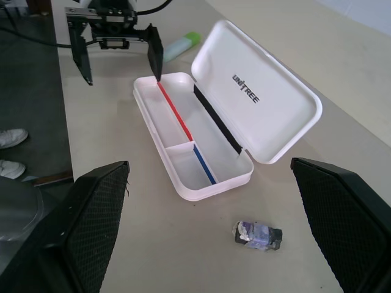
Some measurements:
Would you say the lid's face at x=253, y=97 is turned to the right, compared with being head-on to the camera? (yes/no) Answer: no
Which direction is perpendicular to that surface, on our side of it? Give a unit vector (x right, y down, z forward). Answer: x=-0.74, y=-0.04, z=-0.67
